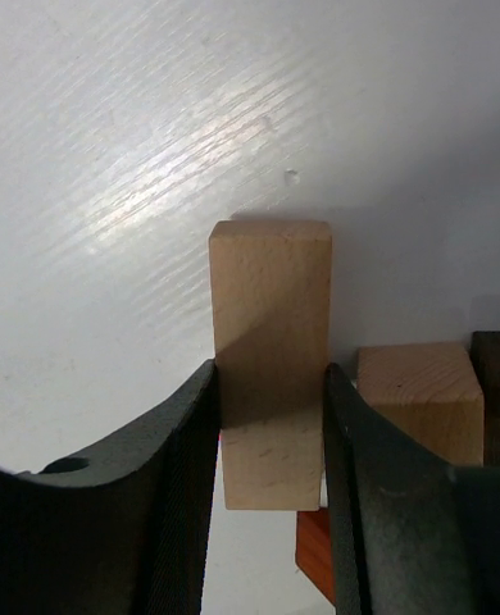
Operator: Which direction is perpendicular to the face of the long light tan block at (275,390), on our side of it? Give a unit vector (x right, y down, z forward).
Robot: x=-0.07, y=0.41, z=-0.91
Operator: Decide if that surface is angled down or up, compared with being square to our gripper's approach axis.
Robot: up
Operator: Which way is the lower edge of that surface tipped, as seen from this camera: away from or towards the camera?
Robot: away
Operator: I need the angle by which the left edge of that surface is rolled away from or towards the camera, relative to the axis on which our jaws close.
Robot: 1 degree towards
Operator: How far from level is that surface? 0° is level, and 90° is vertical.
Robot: 9 degrees
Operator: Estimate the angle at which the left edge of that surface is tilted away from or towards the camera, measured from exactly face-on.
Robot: 1 degree away
